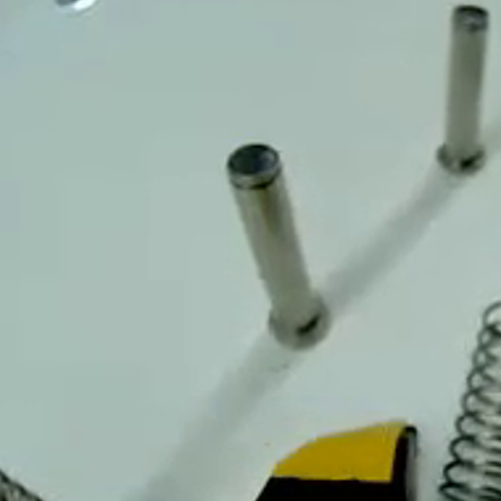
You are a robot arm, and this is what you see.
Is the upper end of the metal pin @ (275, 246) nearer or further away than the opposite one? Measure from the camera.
nearer
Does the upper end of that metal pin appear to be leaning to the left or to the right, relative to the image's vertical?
to the left
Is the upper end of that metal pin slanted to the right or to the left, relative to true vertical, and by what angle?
0°
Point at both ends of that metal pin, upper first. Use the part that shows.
(247, 145) and (308, 345)
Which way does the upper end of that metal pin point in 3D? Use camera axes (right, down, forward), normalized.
x=-0.23, y=-0.65, z=-0.72
